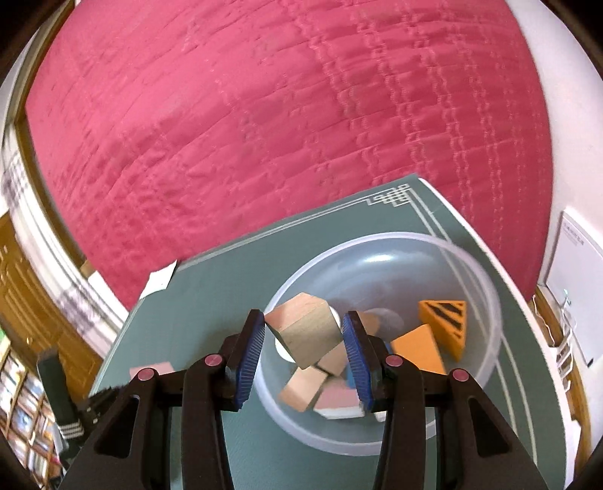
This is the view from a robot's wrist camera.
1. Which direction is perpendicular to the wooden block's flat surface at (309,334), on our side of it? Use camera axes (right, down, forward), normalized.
[0.36, -0.01, -0.93]
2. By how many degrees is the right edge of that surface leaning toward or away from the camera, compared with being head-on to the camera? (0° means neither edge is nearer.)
Away from the camera by 25 deg.
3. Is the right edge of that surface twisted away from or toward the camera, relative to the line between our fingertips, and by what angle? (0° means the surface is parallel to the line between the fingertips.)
Away from the camera by 21 deg.
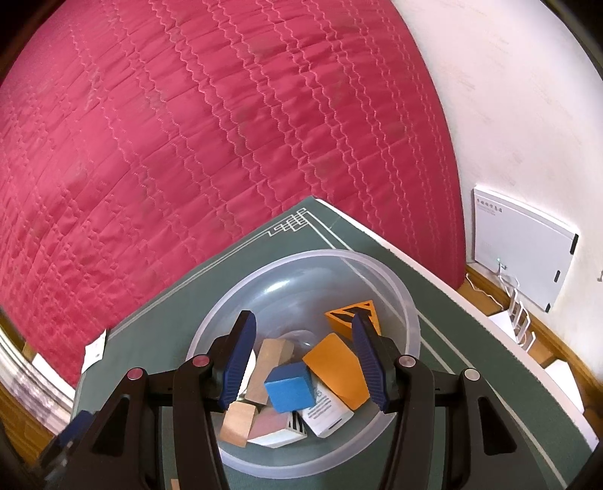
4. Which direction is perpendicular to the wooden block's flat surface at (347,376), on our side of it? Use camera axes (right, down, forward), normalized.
[-0.02, -0.47, -0.88]
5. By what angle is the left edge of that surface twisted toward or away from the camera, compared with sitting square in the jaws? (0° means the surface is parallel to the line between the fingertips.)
Away from the camera by 1 deg.
